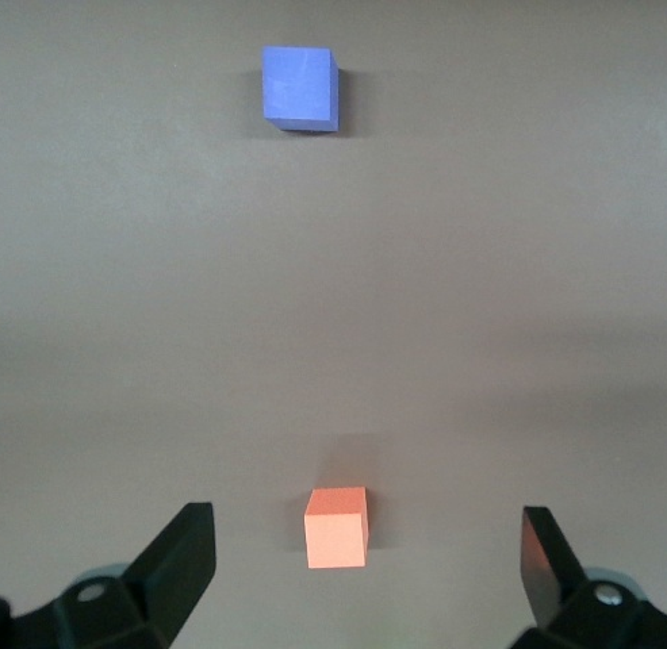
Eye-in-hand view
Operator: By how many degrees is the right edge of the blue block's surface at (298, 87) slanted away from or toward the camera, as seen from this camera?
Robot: 9 deg toward the camera
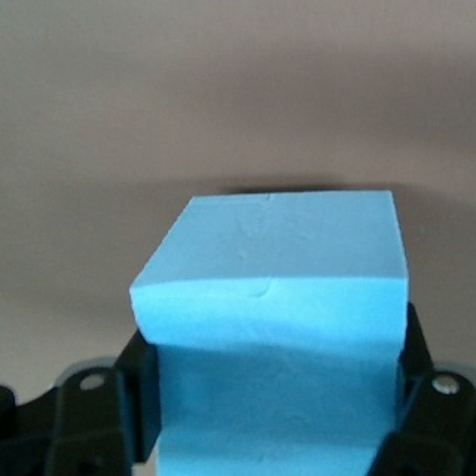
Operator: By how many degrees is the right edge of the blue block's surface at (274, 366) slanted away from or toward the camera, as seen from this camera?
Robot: 6 deg toward the camera
